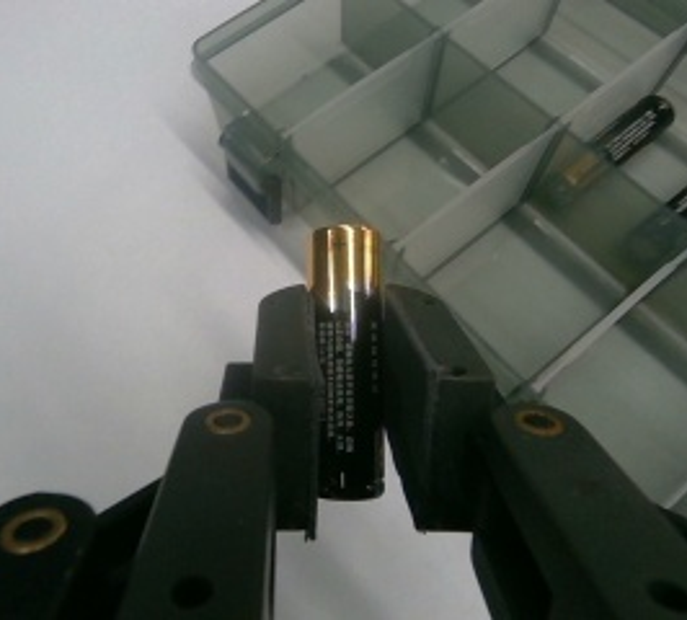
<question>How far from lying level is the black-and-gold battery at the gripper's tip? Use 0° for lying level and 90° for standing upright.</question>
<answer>13°</answer>
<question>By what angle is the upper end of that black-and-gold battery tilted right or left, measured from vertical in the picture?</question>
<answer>left by 2°</answer>
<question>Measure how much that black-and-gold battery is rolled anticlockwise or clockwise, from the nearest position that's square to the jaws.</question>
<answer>anticlockwise by 1°</answer>
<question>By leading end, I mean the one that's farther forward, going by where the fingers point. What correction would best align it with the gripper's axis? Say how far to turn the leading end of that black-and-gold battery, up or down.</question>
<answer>turn it down by 64°</answer>
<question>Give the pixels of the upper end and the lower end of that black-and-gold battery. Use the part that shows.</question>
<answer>(345,225) and (353,497)</answer>
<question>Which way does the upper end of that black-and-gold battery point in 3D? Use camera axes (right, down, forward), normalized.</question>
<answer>[-0.03, -0.99, 0.15]</answer>
